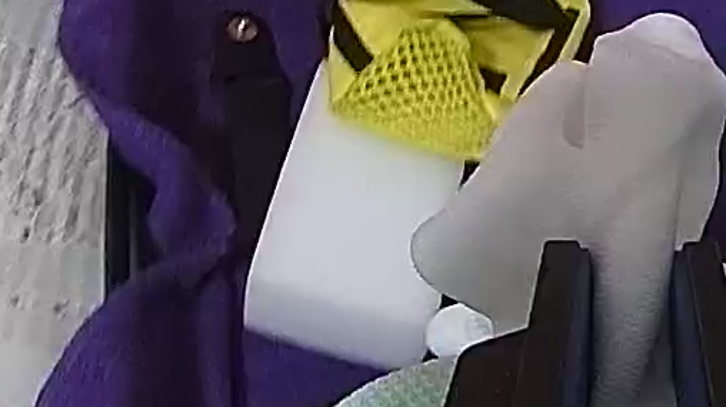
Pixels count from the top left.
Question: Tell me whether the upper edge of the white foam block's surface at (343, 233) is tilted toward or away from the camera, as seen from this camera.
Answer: Away

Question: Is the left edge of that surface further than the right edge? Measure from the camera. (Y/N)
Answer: N

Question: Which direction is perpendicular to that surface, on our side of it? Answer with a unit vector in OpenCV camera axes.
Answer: (0.17, -0.42, -0.89)

